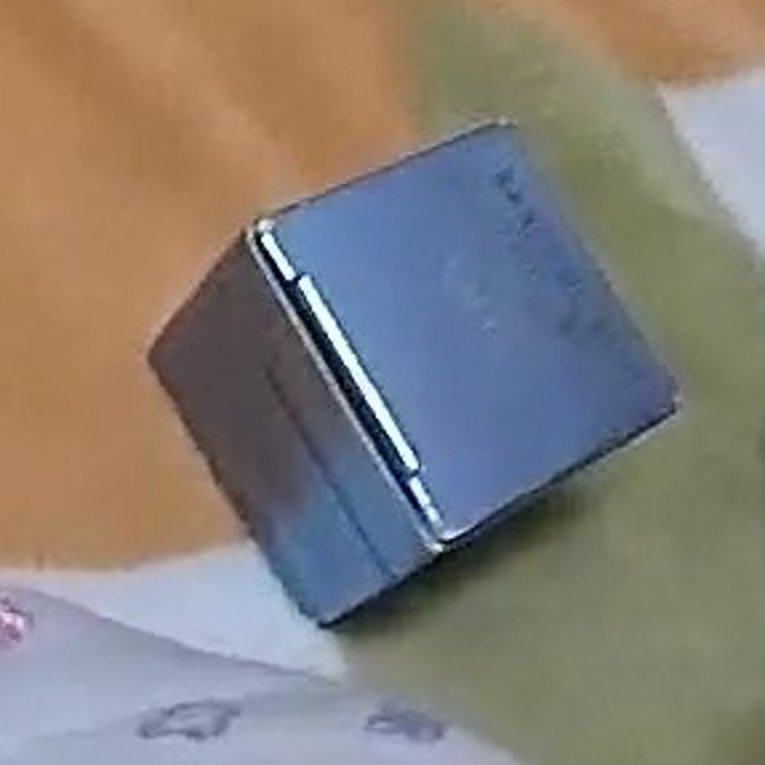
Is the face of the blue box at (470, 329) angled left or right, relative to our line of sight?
right
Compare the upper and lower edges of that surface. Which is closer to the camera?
the lower edge
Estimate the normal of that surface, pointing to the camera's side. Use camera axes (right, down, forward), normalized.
(0.42, -0.35, -0.84)
